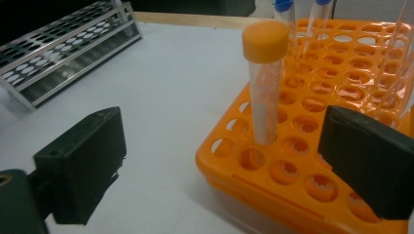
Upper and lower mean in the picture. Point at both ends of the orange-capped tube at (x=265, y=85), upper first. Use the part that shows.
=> (x=265, y=20) and (x=264, y=144)
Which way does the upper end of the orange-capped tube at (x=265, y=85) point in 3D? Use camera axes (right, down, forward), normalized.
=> x=-0.19, y=-0.63, z=-0.75
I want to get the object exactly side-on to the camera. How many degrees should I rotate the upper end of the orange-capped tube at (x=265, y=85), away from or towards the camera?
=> Turn it away from the camera by 46 deg
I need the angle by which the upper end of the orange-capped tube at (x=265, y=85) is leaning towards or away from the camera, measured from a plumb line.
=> Towards by 4 deg
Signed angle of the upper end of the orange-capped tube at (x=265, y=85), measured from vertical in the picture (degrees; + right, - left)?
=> 1
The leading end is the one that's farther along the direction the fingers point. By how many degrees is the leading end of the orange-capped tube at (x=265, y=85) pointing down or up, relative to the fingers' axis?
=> Down by 58 deg
